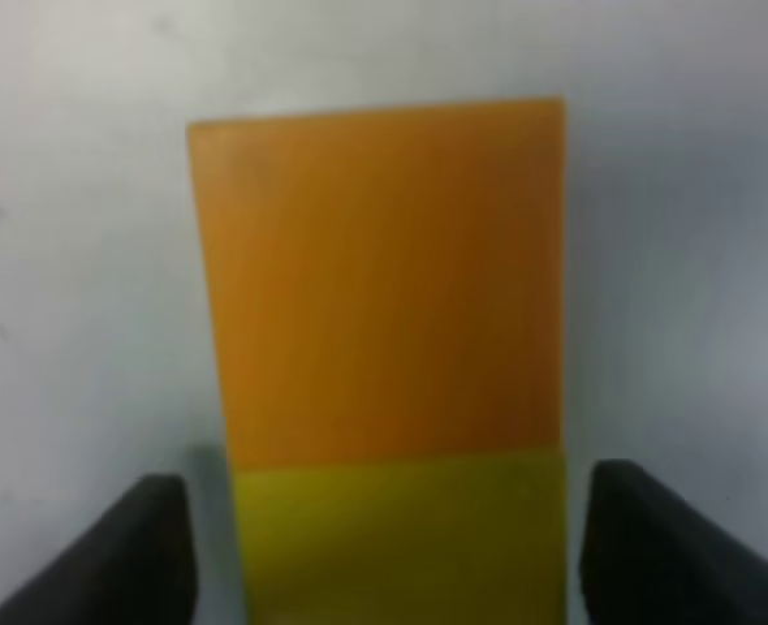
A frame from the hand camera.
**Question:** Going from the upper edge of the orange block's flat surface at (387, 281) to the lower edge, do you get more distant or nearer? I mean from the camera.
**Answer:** More distant

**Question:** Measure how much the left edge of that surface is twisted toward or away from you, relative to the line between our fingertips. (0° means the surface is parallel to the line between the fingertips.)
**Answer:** Toward me by 2 degrees

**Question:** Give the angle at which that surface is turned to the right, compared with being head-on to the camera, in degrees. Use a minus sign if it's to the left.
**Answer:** 6

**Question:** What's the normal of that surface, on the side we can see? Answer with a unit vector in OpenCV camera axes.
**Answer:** [0.10, 0.25, -0.96]

